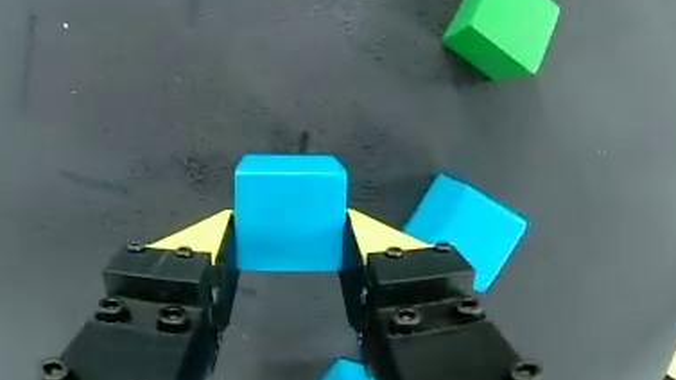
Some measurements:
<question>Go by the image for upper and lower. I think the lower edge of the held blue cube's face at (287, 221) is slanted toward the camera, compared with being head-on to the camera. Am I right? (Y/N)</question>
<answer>N</answer>
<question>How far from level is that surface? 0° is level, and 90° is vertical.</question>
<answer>6°.</answer>
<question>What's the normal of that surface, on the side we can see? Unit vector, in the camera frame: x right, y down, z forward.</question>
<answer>(0.13, 0.30, -0.95)</answer>
